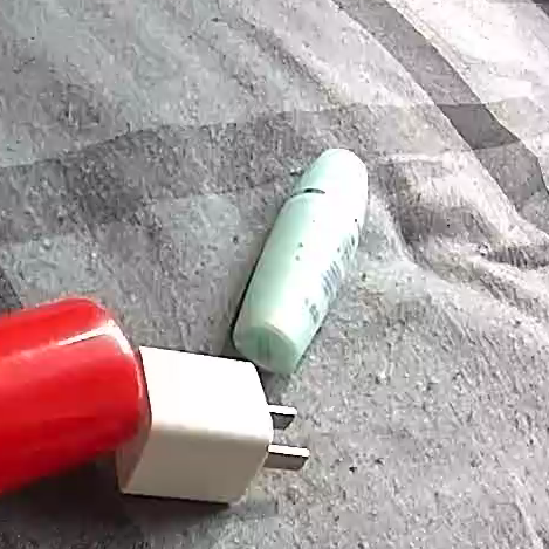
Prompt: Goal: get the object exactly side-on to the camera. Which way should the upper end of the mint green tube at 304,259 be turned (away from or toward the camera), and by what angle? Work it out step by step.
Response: Ends: upper 347,149; lower 256,368
Axis, lower to upper (right, down, forward): (0.32, -0.65, 0.69)
Result: turn it 48° toward the camera

